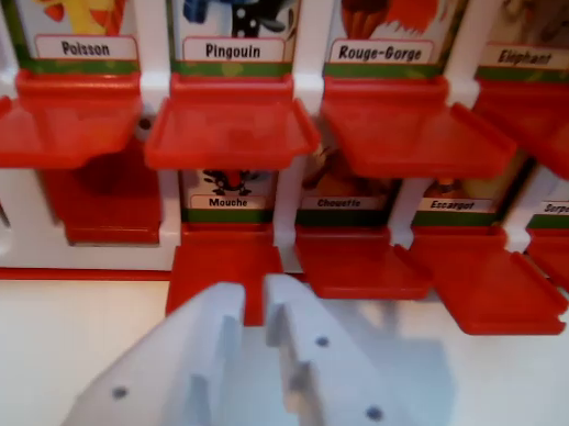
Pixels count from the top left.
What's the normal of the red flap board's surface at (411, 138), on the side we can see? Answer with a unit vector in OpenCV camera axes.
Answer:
x=0.11, y=-0.84, z=-0.53
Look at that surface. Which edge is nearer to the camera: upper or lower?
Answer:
Lower
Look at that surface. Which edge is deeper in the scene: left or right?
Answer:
Right
